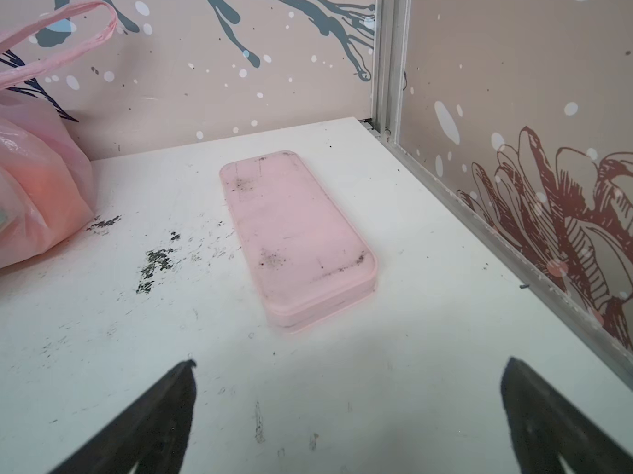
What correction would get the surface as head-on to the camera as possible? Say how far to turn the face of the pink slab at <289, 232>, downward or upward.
turn it 48° down
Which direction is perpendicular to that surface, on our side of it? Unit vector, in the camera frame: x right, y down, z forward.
(-0.06, -0.73, -0.68)
